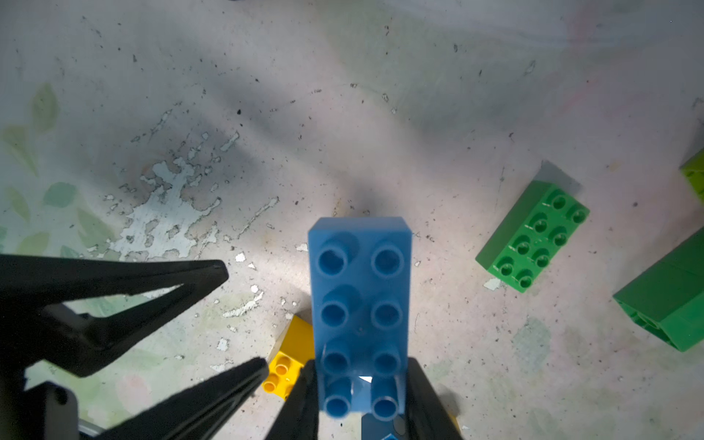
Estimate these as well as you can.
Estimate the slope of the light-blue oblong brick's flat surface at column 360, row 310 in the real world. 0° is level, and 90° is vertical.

5 degrees

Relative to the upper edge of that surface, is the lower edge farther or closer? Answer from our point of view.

farther

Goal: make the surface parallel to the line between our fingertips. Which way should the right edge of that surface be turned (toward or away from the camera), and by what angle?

0 degrees

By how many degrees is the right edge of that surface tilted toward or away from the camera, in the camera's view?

0 degrees

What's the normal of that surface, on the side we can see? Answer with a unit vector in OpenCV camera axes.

(-0.03, 0.16, -0.99)

